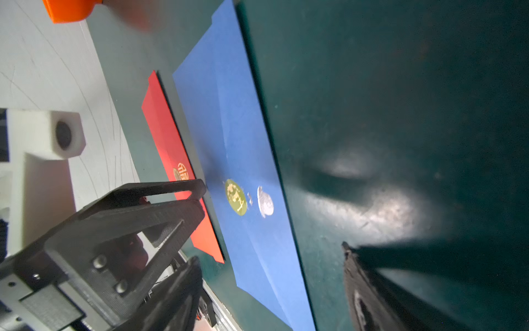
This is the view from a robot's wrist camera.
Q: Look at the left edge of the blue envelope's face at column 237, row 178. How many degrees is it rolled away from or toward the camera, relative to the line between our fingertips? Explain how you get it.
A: Normal (right, down, forward): (-0.71, 0.31, -0.64)
Line between the fingertips: (1.00, 0.01, -0.03)
Result: Away by 43°.
